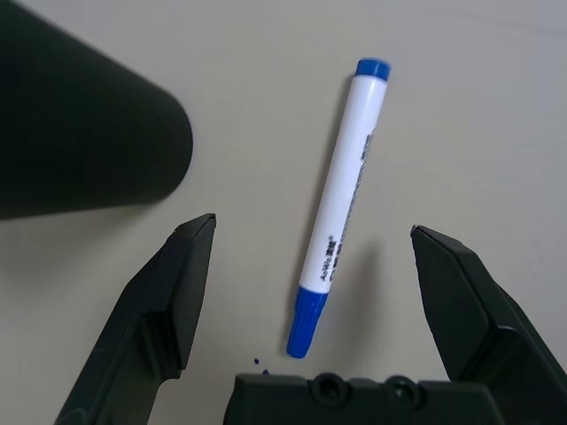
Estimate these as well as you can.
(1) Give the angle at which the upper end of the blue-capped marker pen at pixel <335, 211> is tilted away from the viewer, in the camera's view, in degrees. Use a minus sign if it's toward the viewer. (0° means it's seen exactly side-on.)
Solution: -5
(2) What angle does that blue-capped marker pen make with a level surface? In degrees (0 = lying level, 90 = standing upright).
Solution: 1 deg
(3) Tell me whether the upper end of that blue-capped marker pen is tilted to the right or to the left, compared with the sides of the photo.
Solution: Right
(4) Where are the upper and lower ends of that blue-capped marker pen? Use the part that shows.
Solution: <376, 59> and <296, 357>
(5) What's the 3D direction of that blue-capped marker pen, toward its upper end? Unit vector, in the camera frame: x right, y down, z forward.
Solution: [0.24, -0.96, -0.11]
